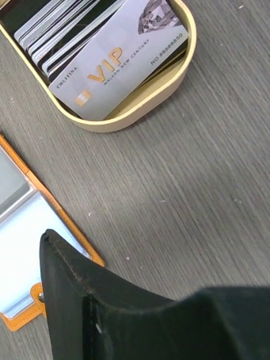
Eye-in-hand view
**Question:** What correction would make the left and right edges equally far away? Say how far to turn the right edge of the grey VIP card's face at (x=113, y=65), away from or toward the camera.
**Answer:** Turn it 7° toward the camera.

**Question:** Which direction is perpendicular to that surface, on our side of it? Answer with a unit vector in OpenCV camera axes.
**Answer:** x=0.18, y=0.25, z=-0.95

